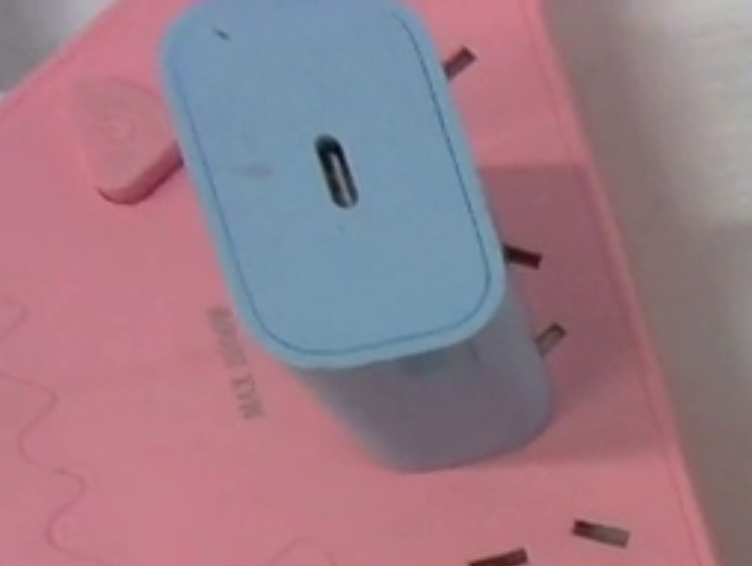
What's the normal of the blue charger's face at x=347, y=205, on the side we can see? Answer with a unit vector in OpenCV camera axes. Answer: x=-0.27, y=-0.34, z=-0.90
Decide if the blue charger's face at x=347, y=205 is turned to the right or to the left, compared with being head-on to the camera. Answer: Left
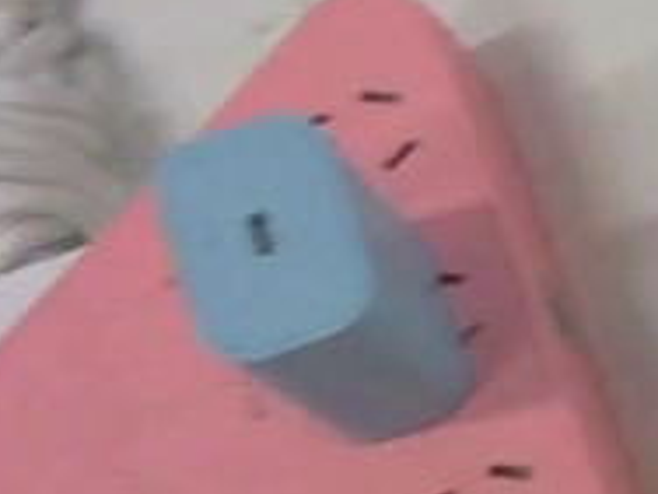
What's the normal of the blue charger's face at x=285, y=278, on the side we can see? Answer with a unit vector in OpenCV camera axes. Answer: x=-0.45, y=-0.39, z=-0.80
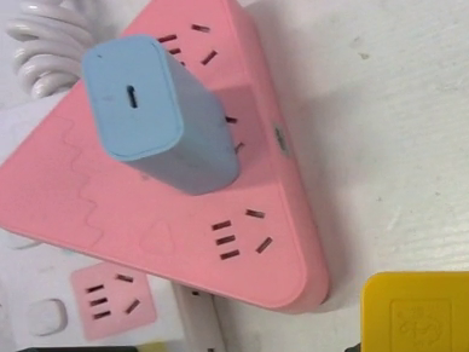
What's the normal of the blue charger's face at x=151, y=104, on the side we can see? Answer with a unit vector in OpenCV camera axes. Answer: x=-0.41, y=-0.28, z=-0.87
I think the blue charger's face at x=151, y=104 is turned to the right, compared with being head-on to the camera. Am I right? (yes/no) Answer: No
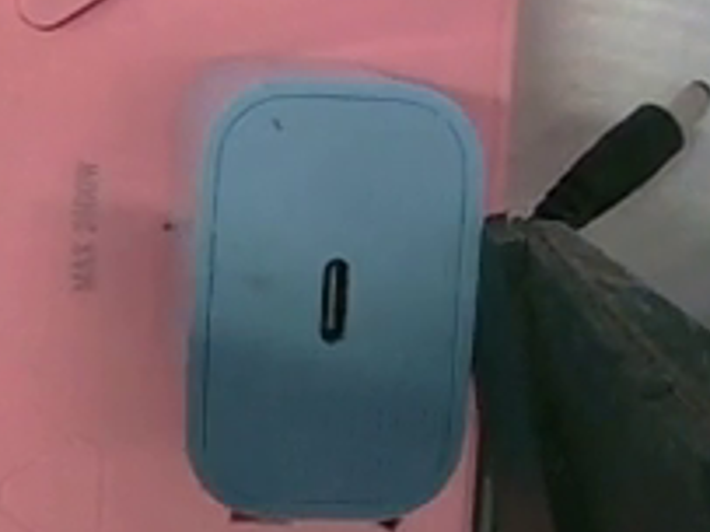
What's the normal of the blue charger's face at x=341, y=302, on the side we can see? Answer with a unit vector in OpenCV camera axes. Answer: x=0.09, y=0.23, z=-0.97
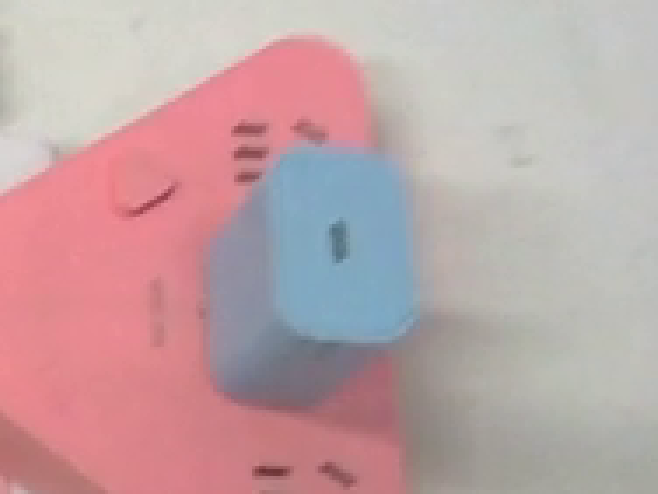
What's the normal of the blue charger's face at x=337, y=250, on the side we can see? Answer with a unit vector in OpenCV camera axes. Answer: x=0.30, y=-0.39, z=-0.87
